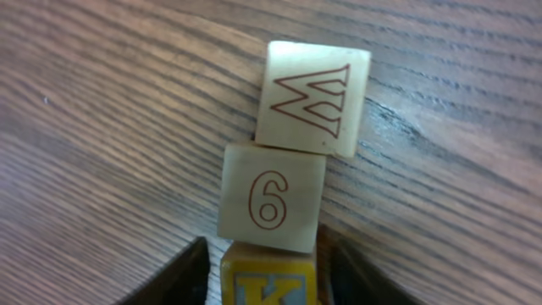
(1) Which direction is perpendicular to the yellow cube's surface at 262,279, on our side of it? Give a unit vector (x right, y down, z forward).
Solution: [-0.10, 0.09, -0.99]
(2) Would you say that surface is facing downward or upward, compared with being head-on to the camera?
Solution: Down
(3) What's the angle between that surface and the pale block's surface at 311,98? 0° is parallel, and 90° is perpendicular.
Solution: 4°
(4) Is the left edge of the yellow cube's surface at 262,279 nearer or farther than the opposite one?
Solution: Farther
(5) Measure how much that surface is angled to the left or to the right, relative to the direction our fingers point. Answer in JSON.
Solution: {"direction": "left", "degrees": 6}
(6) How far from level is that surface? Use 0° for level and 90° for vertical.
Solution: 3°
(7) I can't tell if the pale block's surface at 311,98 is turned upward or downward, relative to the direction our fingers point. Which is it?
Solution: Up
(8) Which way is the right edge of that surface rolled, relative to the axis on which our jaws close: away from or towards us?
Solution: Towards
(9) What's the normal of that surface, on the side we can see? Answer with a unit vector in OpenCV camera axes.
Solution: [-0.16, 0.06, -0.99]
